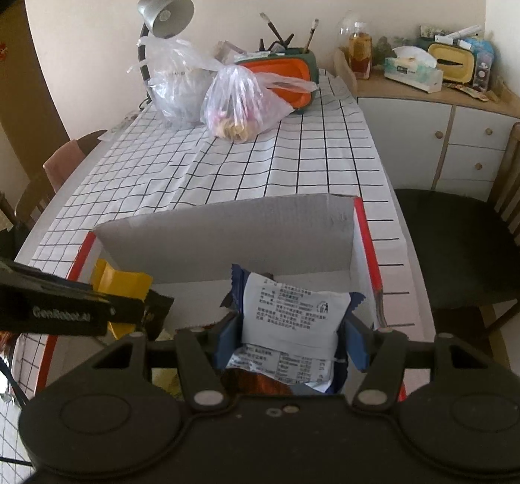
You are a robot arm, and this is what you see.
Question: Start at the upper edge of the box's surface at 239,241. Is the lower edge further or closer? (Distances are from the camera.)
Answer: Further

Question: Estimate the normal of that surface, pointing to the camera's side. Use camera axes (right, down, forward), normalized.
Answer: [-0.05, 0.71, -0.70]

